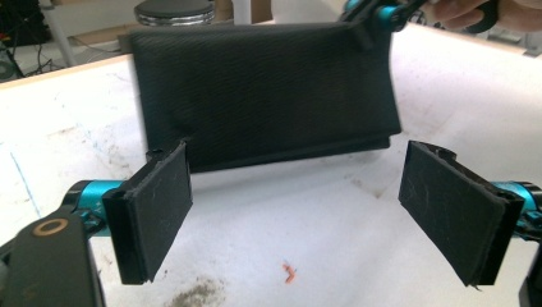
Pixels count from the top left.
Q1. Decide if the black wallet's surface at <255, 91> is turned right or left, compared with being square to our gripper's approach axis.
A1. right

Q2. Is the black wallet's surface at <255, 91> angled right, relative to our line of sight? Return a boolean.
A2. true

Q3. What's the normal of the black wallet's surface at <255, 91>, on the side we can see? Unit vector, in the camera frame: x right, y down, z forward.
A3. (0.26, 0.17, -0.95)

